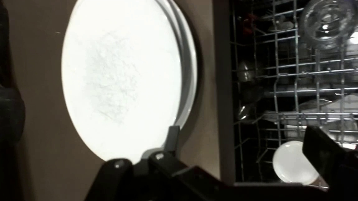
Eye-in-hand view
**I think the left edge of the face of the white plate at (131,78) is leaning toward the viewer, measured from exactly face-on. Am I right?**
nope

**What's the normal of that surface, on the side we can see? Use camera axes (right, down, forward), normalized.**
[-0.54, 0.06, -0.84]

